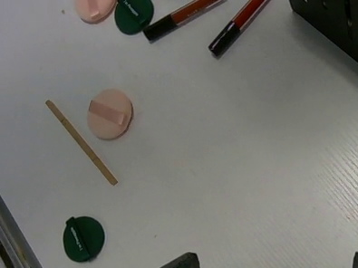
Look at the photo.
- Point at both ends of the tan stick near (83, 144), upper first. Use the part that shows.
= (47, 100) and (115, 184)
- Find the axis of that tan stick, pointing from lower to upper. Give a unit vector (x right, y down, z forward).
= (-0.55, -0.59, 0.60)
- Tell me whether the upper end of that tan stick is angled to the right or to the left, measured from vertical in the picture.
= left
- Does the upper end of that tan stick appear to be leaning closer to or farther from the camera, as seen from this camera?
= farther
